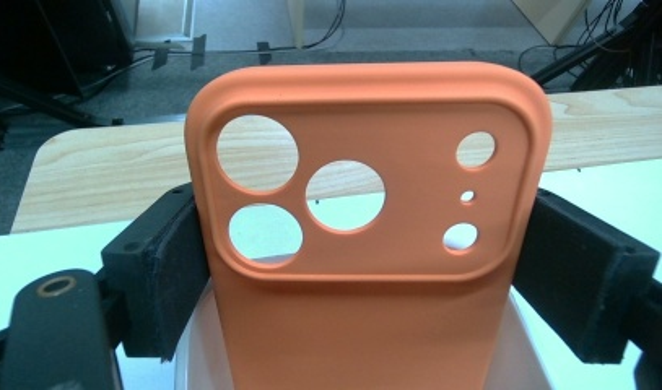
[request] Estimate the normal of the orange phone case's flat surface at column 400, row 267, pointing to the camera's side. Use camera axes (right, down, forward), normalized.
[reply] x=0.02, y=0.41, z=-0.91
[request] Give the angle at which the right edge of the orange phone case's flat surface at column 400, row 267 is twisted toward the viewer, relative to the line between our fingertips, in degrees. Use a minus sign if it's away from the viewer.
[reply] 1
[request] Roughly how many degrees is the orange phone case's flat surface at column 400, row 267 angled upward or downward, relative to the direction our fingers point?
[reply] 7 degrees down
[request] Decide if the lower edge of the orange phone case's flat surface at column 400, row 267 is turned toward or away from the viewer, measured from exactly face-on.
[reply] away
